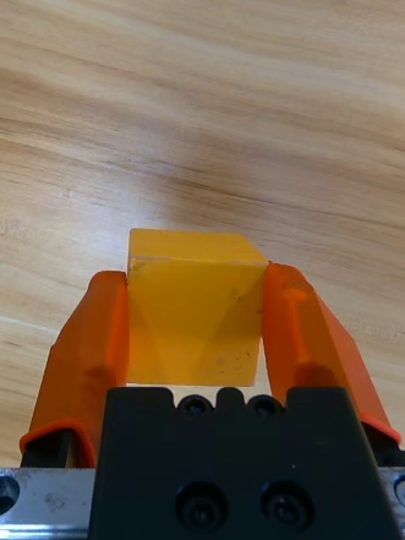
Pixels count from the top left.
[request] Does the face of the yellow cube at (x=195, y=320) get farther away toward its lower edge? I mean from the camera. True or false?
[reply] true
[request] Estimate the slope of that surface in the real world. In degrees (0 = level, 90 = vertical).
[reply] 6 deg
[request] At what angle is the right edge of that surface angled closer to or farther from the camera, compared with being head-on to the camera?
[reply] farther by 6 deg
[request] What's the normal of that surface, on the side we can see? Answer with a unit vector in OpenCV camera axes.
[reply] [0.11, 0.36, -0.93]
